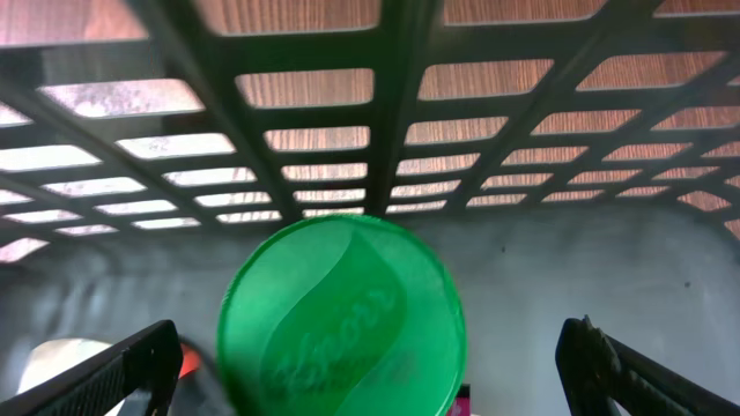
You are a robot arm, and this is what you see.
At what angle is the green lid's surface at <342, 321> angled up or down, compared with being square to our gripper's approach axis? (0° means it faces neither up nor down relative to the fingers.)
38 deg up

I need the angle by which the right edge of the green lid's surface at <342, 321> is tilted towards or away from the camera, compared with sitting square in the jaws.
2 deg away from the camera

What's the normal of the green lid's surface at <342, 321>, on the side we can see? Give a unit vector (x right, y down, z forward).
[0.03, -0.21, -0.98]

